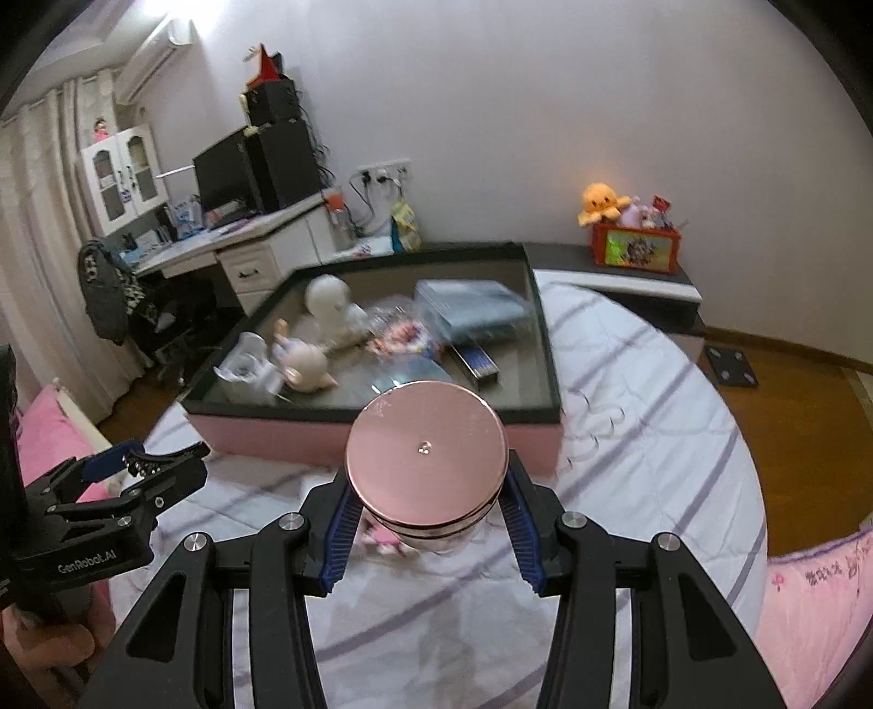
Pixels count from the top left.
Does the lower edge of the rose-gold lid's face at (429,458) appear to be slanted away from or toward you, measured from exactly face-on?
Toward me
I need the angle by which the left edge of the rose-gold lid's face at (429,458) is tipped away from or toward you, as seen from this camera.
5° away from me
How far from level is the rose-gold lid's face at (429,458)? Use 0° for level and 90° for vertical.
12°
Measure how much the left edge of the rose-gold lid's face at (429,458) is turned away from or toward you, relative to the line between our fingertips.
5° away from me
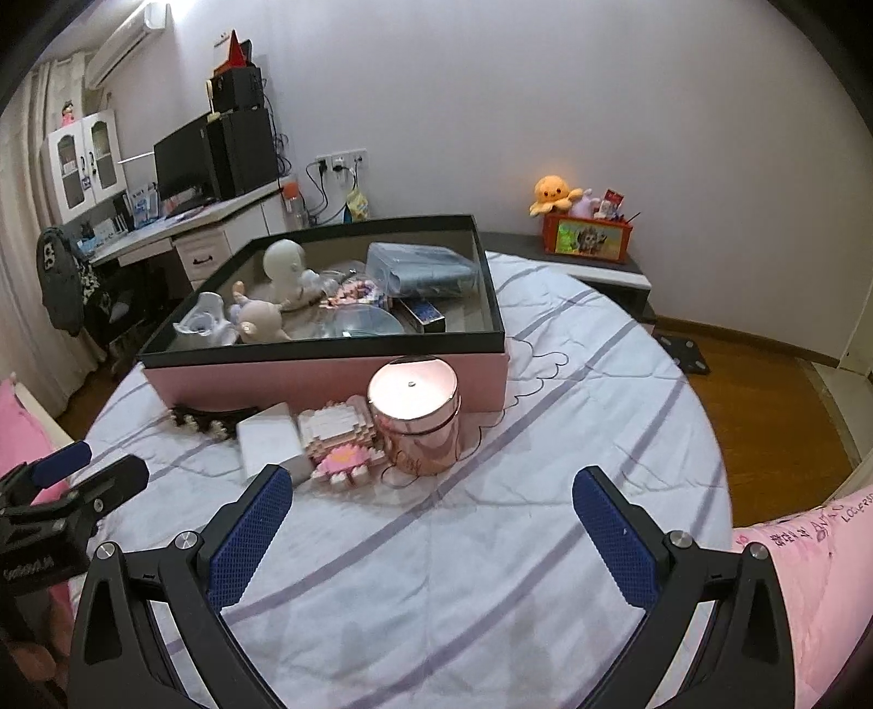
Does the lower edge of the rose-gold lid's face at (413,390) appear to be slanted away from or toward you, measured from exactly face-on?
Toward me
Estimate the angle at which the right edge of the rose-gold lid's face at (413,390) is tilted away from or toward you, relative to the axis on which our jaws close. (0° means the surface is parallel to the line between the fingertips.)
4° toward me
